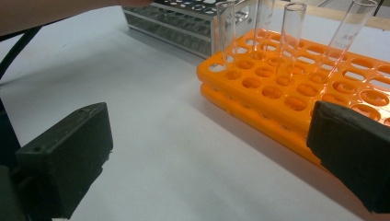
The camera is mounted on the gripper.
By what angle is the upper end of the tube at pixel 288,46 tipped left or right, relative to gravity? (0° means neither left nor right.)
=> left by 4°
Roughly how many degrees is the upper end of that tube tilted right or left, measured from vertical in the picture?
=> right by 10°
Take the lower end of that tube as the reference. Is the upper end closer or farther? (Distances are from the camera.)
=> closer
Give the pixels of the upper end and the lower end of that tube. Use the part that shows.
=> 296,2 and 282,85
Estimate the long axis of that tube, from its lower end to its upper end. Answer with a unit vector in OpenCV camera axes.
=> [-0.20, -0.62, -0.76]
